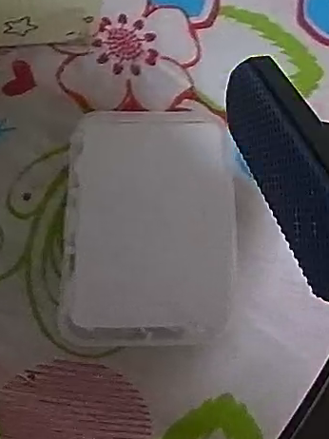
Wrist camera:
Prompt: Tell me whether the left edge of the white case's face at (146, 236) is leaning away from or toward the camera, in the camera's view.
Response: Toward.

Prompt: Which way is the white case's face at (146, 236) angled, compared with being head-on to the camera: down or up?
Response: Up.

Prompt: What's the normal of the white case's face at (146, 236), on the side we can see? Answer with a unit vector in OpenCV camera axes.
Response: [0.18, -0.27, -0.95]

